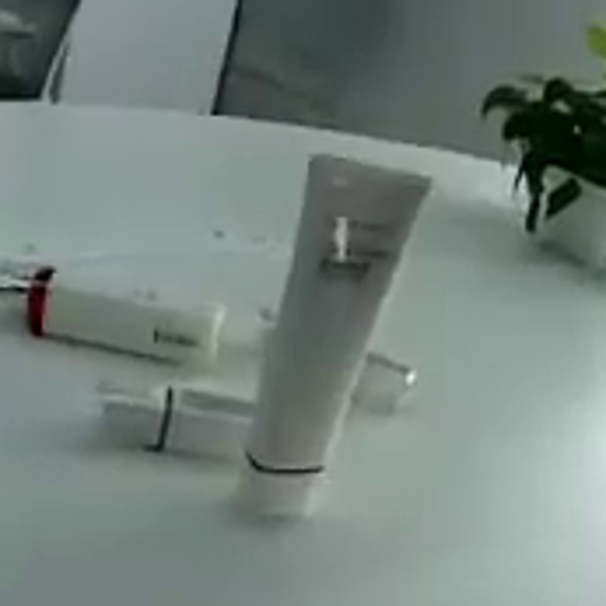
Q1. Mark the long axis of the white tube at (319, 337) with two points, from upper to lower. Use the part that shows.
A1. (372, 160) and (263, 514)

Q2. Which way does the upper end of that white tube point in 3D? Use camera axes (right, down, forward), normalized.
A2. [0.26, -0.90, -0.36]

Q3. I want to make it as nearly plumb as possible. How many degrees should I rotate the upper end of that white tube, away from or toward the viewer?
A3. Turn it 2° toward the viewer

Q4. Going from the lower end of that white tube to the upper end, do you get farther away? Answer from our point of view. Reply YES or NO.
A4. NO

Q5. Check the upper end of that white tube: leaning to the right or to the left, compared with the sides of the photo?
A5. To the right

